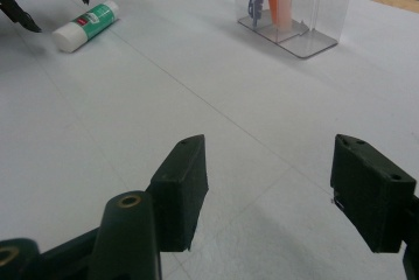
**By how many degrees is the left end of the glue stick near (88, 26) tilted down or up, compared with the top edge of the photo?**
down by 29°

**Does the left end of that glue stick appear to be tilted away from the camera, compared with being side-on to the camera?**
no

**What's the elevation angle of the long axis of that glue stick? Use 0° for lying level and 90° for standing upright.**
3°

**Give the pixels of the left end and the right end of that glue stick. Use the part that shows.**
(55, 44) and (118, 8)

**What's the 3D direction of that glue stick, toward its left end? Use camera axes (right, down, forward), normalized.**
[-0.40, 0.69, -0.60]

